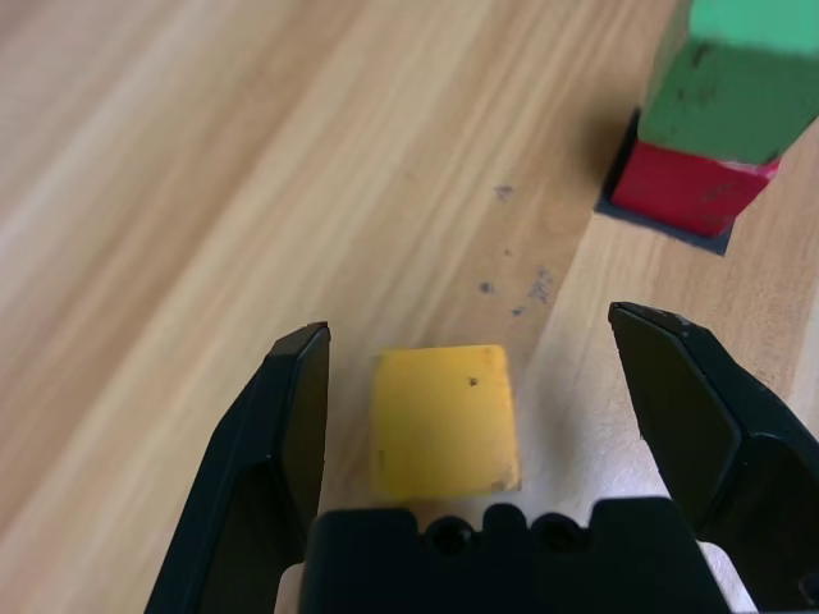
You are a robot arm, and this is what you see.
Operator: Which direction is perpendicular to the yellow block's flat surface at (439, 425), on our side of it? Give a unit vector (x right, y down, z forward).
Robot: (-0.08, -0.35, -0.93)
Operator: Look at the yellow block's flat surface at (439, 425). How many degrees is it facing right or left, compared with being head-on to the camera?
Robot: left by 2 degrees
